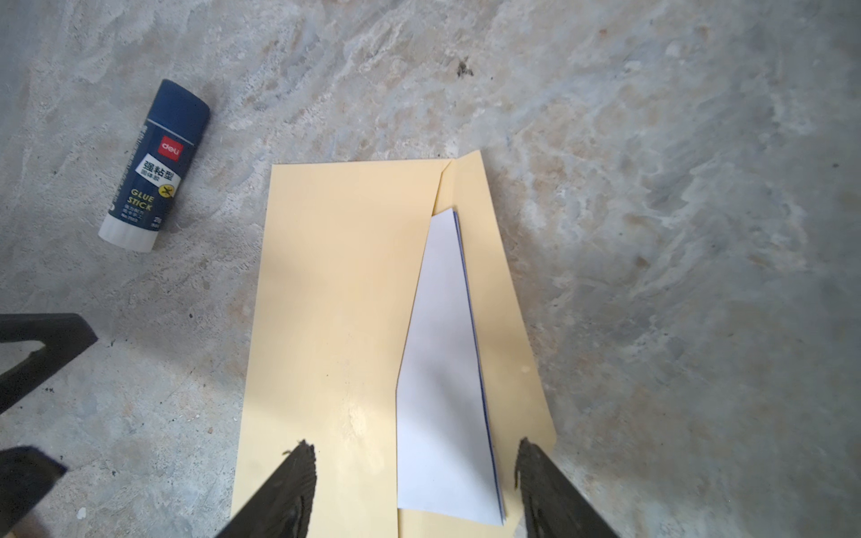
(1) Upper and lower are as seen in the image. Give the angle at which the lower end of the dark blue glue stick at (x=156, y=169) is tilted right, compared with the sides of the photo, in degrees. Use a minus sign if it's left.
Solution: -23
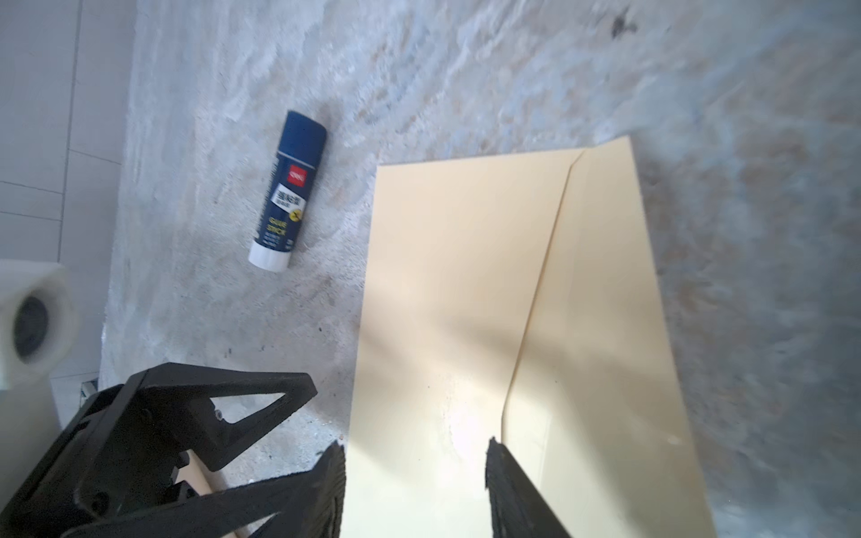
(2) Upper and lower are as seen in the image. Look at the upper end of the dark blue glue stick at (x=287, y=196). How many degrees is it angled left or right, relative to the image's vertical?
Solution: 15° right.
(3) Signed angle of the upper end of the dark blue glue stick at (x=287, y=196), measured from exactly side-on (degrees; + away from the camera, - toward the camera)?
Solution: -7
